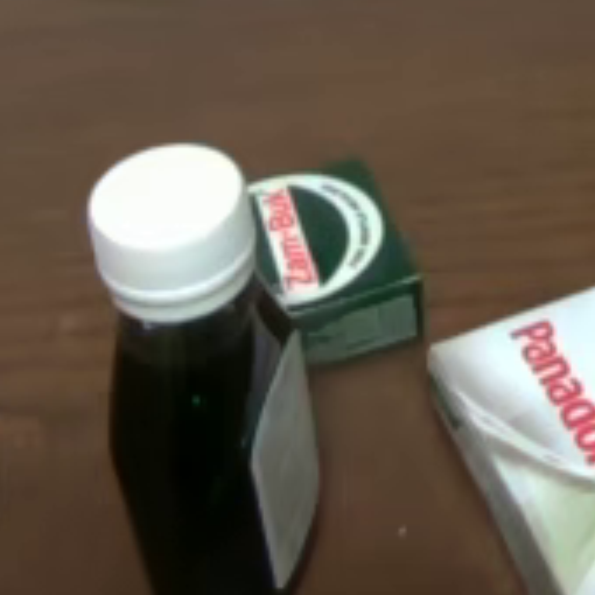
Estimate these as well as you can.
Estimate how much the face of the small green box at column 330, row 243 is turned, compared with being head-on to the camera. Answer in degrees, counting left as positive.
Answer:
7
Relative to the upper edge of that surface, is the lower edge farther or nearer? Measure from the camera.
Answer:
Nearer
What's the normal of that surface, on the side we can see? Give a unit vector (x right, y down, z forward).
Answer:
[-0.10, -0.69, -0.71]
